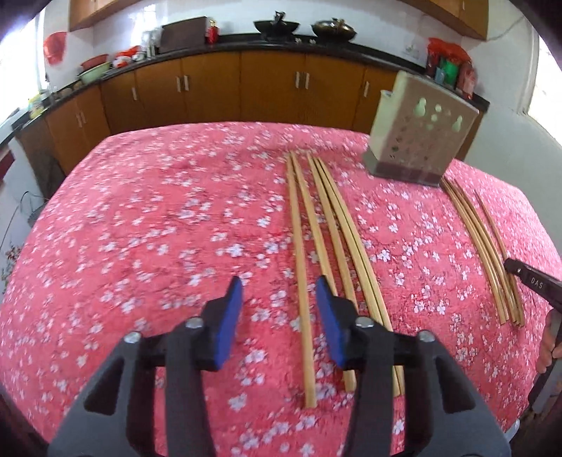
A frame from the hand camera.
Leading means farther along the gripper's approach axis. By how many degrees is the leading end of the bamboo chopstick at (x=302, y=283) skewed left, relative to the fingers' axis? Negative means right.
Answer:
2
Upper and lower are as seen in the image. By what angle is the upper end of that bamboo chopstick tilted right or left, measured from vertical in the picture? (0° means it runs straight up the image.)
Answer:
5° left
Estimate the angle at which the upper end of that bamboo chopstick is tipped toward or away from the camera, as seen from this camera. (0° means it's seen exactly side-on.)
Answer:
37° away
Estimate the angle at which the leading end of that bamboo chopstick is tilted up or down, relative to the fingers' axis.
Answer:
34° up
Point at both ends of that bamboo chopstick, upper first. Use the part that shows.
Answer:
(x=288, y=157) and (x=311, y=407)
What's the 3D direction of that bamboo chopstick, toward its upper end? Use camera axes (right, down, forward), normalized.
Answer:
x=-0.03, y=-0.76, z=0.65
